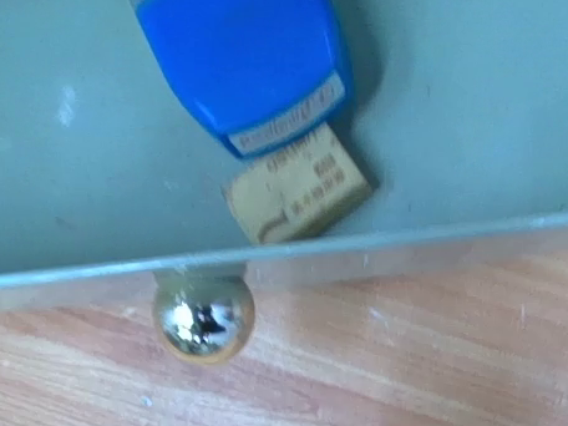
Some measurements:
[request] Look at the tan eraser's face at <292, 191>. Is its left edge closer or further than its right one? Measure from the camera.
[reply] Further
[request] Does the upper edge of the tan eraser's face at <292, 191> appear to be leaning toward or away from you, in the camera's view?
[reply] Away from me
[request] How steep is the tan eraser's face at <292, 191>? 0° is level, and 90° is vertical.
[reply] 5°
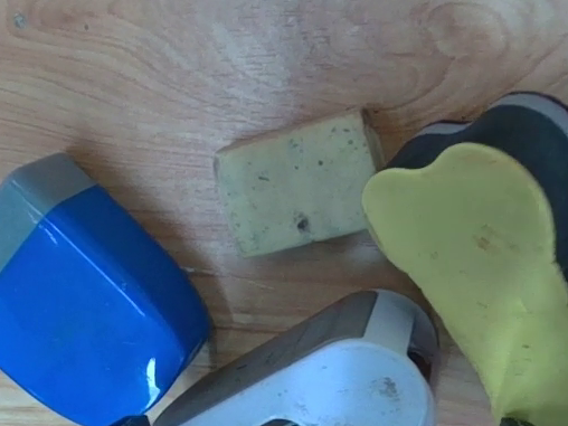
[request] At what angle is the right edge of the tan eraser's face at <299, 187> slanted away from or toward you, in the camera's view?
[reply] Toward me by 14°
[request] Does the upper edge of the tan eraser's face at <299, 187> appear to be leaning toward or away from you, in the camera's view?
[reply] Toward me
